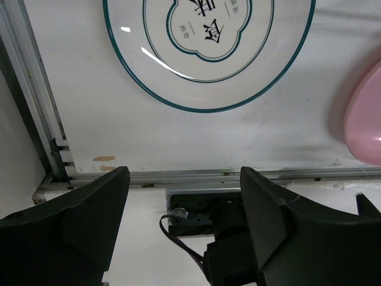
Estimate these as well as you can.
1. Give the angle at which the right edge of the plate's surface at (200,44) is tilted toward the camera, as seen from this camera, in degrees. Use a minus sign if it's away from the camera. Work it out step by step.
Normal (right, down, forward): x=0.06, y=0.49, z=-0.87
Result: -6
